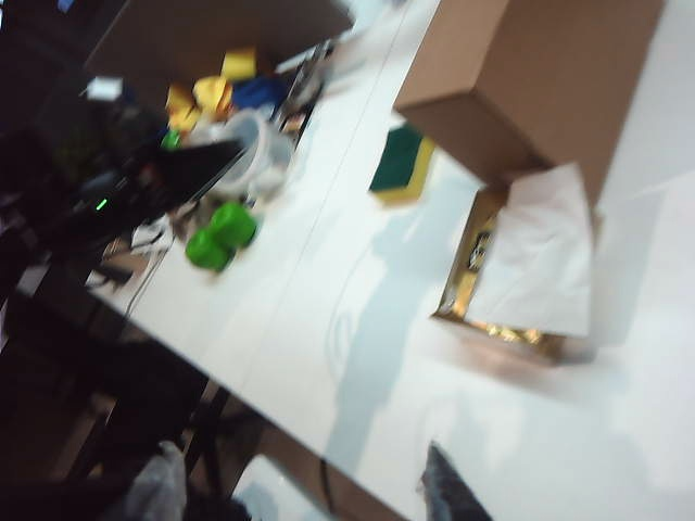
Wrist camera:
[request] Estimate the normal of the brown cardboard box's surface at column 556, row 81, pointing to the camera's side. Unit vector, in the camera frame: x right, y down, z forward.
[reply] x=0.54, y=0.09, z=-0.84
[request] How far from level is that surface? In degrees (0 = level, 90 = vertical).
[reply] 88 deg
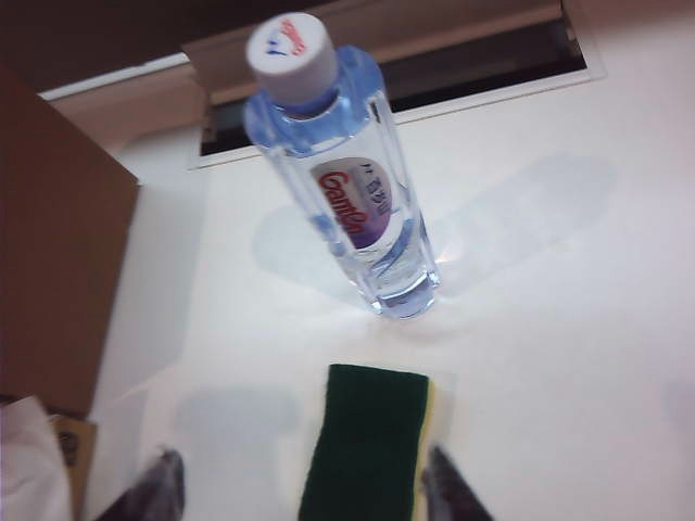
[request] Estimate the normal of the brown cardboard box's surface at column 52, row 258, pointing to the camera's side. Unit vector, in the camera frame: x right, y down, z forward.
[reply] x=0.96, y=-0.12, z=-0.24
